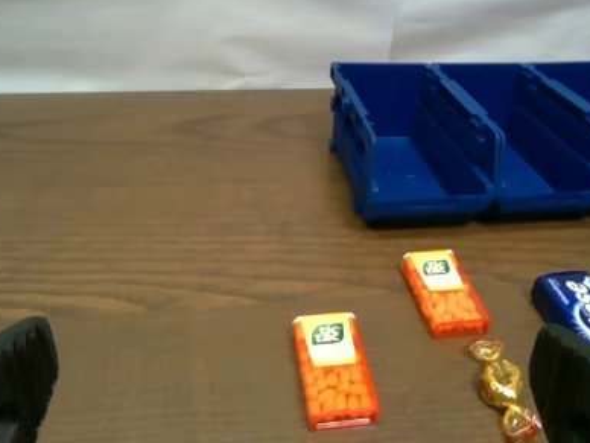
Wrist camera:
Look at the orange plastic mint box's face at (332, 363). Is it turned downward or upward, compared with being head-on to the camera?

Up.

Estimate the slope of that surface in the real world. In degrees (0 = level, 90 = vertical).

4 deg.

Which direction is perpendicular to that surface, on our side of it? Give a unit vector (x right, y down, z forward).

[0.00, -0.75, -0.66]

